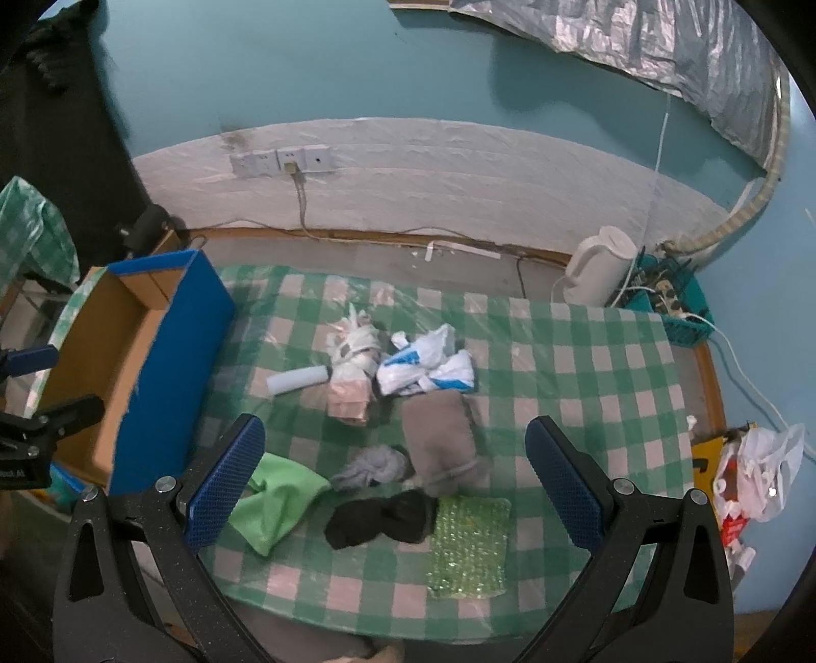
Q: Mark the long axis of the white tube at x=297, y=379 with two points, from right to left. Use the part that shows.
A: x=328, y=371 and x=267, y=386
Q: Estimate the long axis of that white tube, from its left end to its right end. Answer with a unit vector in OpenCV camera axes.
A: x=0.92, y=-0.23, z=0.32
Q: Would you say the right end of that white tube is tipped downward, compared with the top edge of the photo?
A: nope
